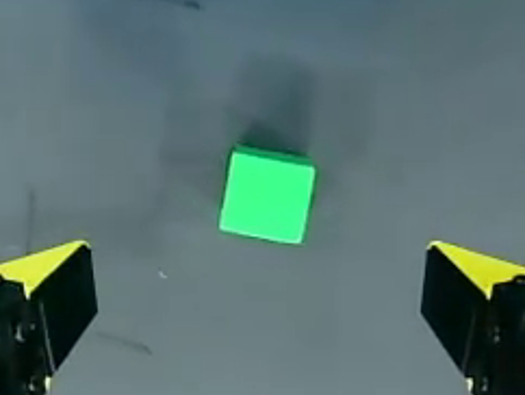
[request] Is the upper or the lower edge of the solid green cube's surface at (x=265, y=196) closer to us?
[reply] Upper.
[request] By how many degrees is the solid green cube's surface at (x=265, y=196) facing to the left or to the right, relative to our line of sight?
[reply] 2 degrees left.
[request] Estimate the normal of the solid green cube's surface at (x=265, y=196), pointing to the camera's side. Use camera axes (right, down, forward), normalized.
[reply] [-0.04, 0.19, -0.98]
